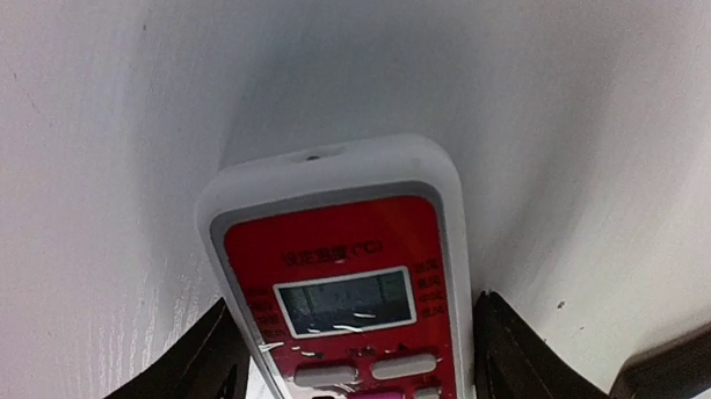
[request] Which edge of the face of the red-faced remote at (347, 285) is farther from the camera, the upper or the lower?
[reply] Lower
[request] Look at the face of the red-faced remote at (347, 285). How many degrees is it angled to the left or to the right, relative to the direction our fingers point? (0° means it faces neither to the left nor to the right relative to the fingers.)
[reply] 1° right
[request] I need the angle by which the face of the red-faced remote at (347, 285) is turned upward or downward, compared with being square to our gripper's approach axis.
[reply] 13° up
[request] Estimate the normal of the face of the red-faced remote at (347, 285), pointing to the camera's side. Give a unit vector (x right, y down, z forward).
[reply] x=0.00, y=0.41, z=-0.91
